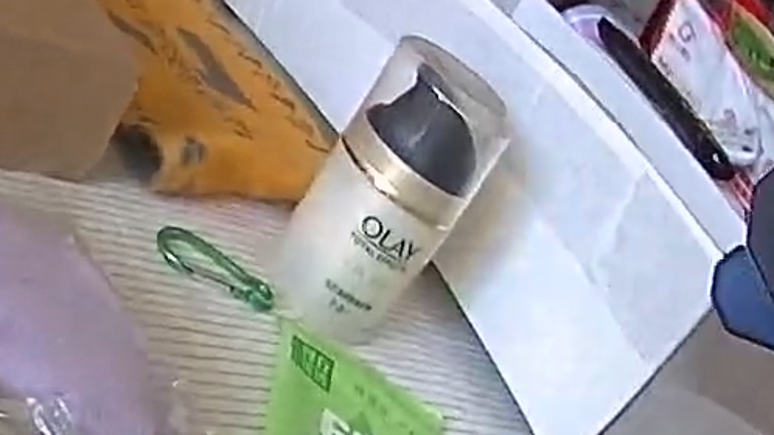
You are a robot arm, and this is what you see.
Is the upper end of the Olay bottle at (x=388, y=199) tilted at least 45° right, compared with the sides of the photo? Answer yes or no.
no
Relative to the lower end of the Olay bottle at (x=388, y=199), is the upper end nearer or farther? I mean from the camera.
nearer
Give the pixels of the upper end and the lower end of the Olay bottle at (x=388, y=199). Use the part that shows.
(x=467, y=66) and (x=301, y=328)
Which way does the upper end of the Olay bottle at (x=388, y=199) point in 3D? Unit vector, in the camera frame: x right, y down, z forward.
x=0.57, y=-0.78, z=-0.26
